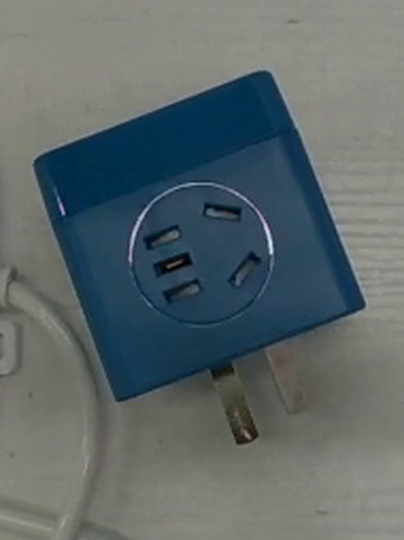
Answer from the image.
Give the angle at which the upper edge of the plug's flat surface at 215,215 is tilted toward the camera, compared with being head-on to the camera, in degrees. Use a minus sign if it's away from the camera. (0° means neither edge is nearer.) -8
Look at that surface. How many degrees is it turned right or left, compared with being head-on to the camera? 4° left
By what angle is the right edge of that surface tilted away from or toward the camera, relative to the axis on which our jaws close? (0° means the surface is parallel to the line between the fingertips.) 2° toward the camera
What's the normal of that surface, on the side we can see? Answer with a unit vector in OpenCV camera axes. x=-0.09, y=-0.07, z=-0.99
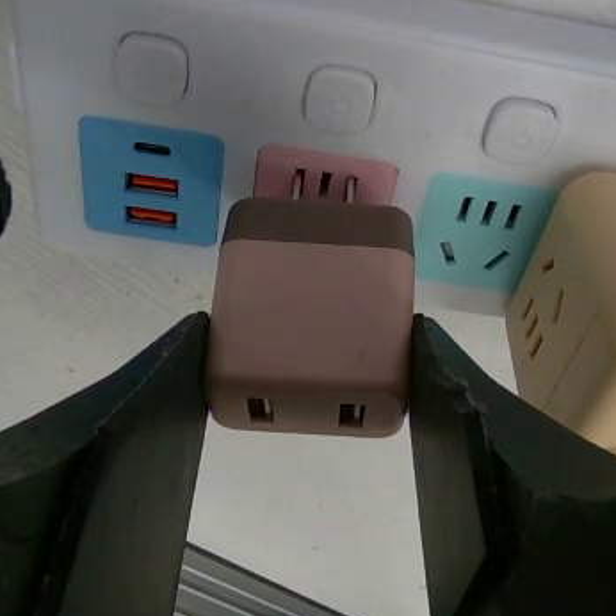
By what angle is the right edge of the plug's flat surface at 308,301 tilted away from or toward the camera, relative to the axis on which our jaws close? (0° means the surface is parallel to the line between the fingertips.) 2° away from the camera
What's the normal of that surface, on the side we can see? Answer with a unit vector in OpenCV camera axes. x=-0.01, y=-0.47, z=-0.88
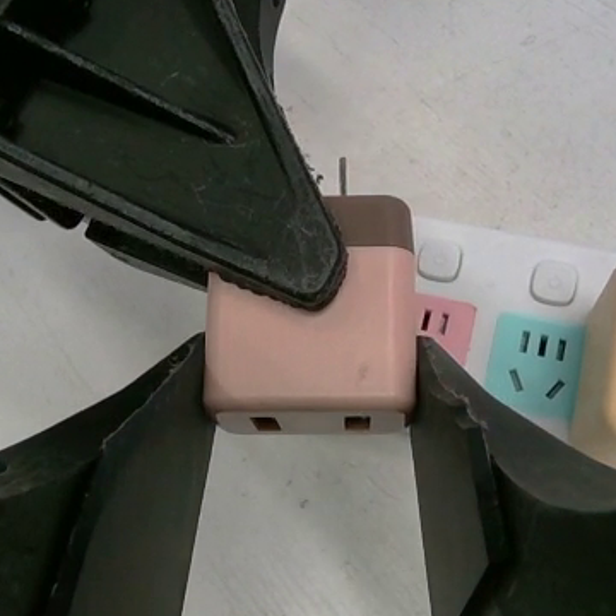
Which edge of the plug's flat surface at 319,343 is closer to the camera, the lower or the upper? the lower edge
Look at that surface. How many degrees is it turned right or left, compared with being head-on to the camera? 10° left
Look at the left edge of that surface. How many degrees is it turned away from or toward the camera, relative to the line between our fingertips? 8° away from the camera
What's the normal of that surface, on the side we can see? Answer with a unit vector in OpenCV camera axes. x=-0.18, y=-0.23, z=-0.96
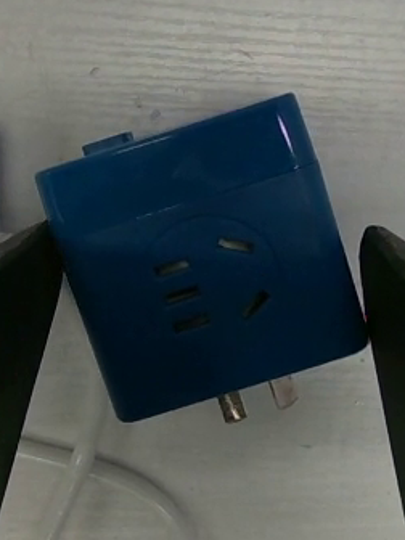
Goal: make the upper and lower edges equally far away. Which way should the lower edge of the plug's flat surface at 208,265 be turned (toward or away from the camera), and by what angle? turn it 14° toward the camera
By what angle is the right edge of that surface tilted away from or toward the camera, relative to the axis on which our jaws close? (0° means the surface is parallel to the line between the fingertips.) 2° away from the camera
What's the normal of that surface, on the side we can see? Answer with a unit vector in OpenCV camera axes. x=-0.02, y=0.25, z=-0.97
